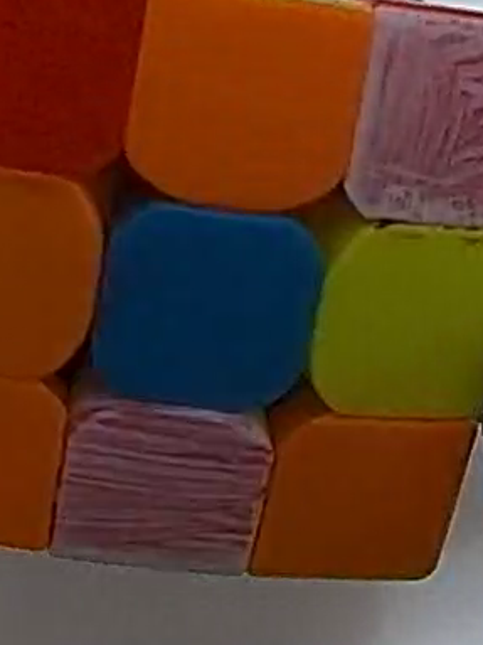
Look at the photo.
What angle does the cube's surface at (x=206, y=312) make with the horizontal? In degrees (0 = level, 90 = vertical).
10 degrees.
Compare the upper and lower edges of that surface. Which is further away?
The lower edge.
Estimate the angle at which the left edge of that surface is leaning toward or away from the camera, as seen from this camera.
Toward the camera by 3 degrees.
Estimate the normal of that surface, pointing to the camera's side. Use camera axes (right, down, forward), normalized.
x=0.08, y=0.35, z=-0.93
